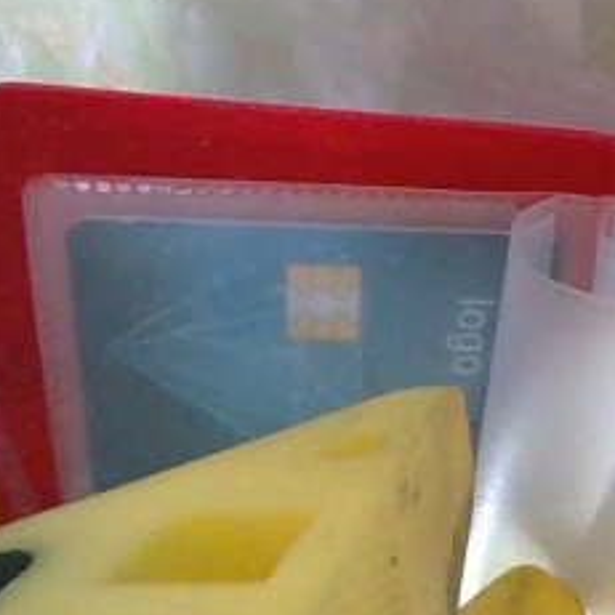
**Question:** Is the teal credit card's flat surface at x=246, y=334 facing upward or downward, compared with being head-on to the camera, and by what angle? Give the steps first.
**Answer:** Normal (right, down, forward): (-0.10, 0.58, -0.81)
Result: 37° down

